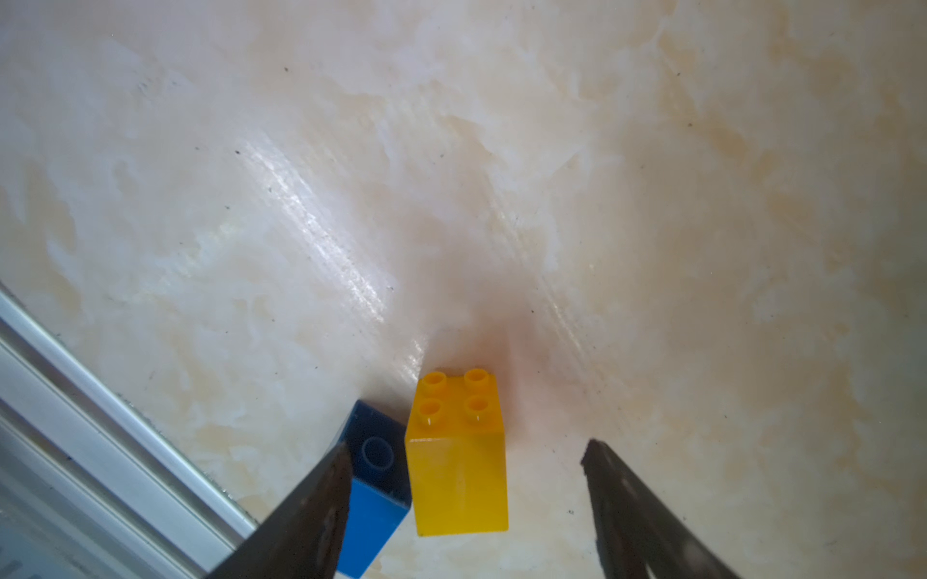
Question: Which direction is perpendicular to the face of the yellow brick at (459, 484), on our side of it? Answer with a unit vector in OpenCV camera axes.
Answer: (0.00, 0.30, -0.95)

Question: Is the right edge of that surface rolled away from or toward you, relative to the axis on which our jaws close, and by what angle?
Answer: 0°.

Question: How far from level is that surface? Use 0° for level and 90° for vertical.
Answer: 1°.

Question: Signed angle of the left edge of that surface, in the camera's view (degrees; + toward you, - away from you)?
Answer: -1

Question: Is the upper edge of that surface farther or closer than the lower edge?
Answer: Closer.

